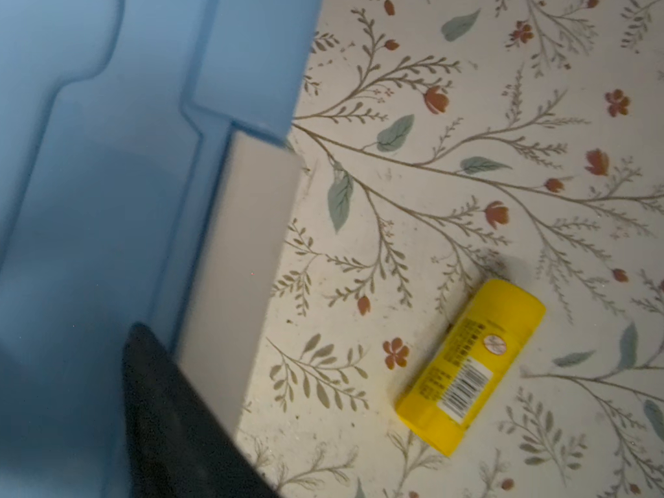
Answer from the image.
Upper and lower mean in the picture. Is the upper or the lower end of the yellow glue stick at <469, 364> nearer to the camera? Lower
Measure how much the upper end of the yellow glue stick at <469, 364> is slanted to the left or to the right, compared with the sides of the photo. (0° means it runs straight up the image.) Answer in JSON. {"direction": "right", "degrees": 32}
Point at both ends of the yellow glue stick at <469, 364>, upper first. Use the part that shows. <517, 287> and <422, 439>
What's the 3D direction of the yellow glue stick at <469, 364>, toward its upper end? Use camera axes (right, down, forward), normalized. x=0.53, y=-0.81, z=0.26
